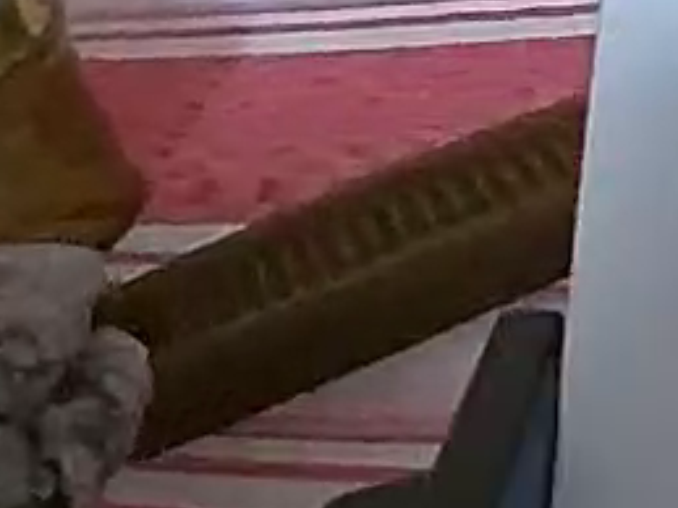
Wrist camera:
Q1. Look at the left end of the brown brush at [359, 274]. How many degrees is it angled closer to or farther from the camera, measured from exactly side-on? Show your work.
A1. Ends: left [109, 390]; right [611, 155]
Axis, right to left (right, down, forward): x=-0.90, y=0.42, z=-0.04
Result: closer to the camera by 3°

